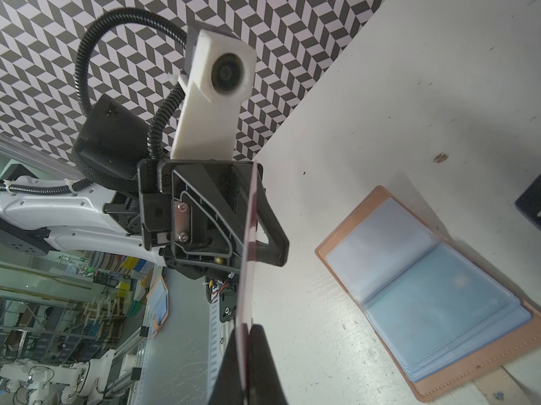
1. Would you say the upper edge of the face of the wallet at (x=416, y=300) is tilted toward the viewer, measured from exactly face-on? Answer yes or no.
no
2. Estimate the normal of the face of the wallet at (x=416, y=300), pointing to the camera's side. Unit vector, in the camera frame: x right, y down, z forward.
x=-0.67, y=-0.45, z=-0.59
